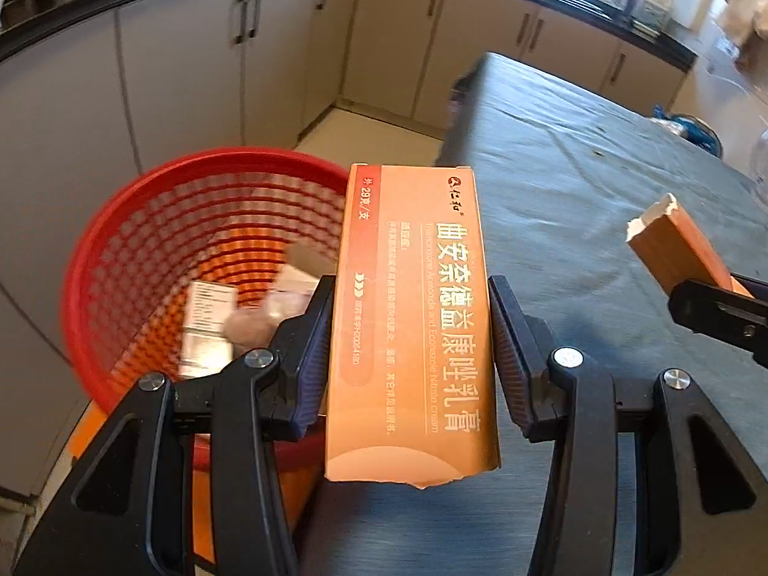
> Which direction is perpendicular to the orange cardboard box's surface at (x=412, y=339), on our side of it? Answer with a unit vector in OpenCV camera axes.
x=0.03, y=-0.40, z=-0.92
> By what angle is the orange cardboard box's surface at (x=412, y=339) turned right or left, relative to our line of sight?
right by 5 degrees
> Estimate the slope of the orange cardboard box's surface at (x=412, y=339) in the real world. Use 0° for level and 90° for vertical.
14 degrees
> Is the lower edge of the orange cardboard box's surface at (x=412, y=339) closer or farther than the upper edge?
closer
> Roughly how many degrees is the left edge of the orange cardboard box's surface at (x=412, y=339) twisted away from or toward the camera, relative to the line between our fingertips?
toward the camera by 5 degrees
